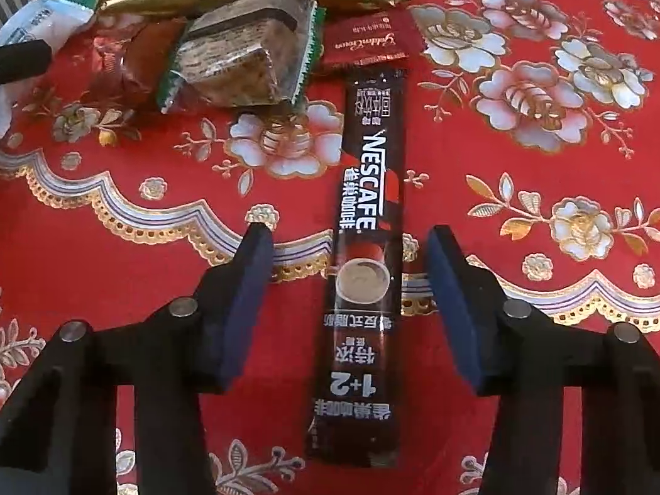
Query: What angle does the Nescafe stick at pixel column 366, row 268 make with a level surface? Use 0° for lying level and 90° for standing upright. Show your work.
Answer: Ends: upper column 381, row 66; lower column 346, row 466
Axis, lower to upper (right, down, forward): (0.12, -0.92, 0.37)
Up: (-0.03, -0.34, -0.94)
Result: 2 deg
